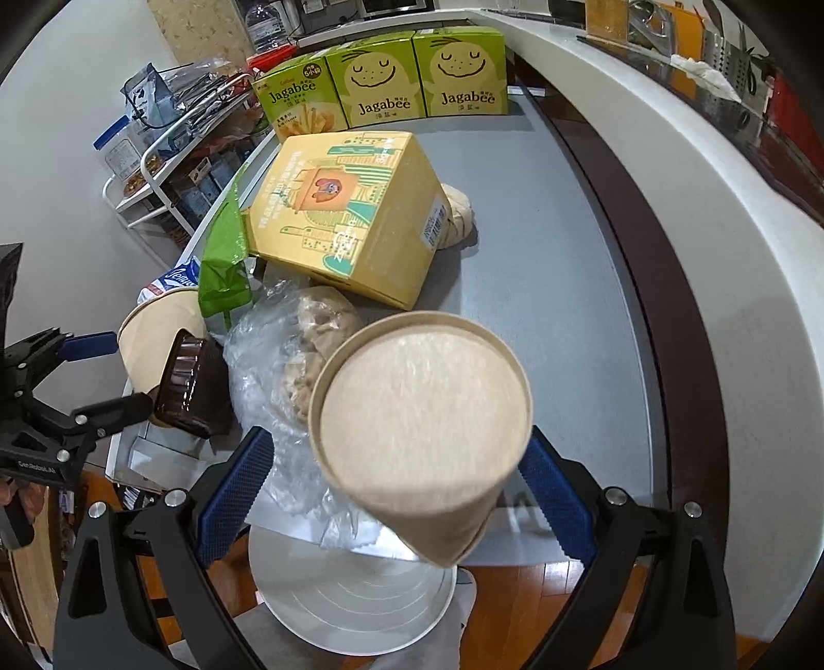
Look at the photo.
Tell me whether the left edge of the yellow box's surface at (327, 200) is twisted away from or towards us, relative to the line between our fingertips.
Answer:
away
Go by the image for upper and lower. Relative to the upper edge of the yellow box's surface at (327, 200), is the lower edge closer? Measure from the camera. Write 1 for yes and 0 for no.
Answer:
1
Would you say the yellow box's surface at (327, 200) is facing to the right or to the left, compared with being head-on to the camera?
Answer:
left
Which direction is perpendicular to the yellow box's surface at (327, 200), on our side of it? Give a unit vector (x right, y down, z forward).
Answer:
x=-0.32, y=-0.12, z=-0.94
